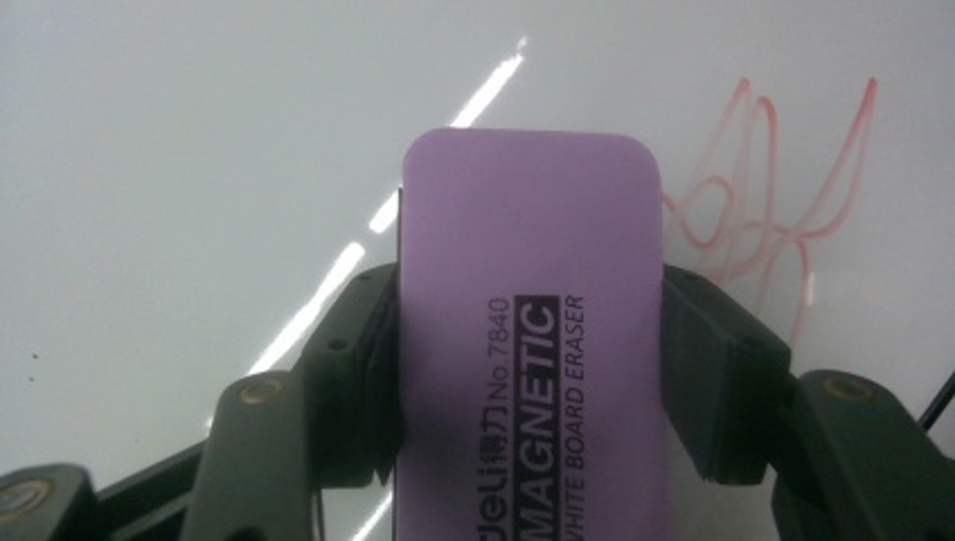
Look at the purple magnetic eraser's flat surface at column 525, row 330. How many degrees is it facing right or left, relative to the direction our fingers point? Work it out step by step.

Normal (right, down, forward): (0.02, -0.09, -1.00)
Fingers: (0.00, -0.30, 0.95)
Result: 2 deg right

